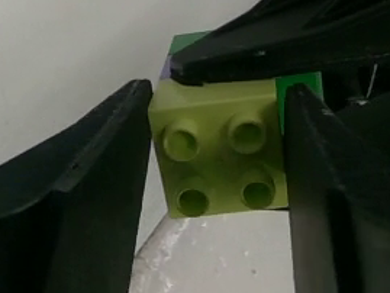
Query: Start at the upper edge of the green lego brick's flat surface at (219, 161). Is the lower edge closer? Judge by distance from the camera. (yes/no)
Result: No.
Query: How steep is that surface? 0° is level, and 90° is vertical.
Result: 47°.
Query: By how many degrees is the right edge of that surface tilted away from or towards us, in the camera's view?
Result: Towards us by 1°.
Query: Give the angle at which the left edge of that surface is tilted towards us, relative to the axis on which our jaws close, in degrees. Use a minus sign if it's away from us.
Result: 1
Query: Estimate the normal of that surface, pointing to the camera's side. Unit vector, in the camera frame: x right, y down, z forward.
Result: x=-0.05, y=0.44, z=-0.90
